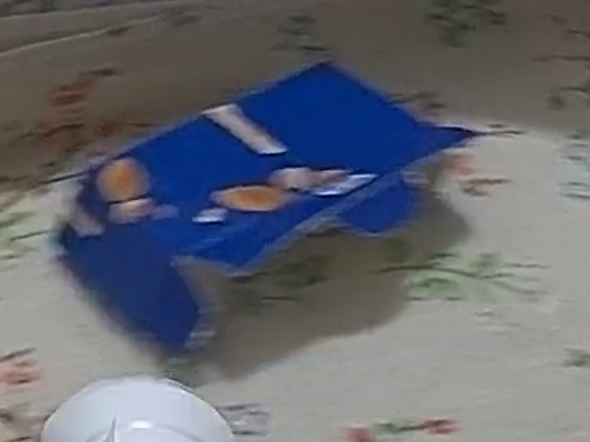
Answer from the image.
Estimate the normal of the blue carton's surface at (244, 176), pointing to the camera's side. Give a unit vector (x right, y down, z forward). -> [-0.01, -0.76, -0.65]
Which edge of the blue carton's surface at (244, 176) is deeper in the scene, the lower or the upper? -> the upper edge
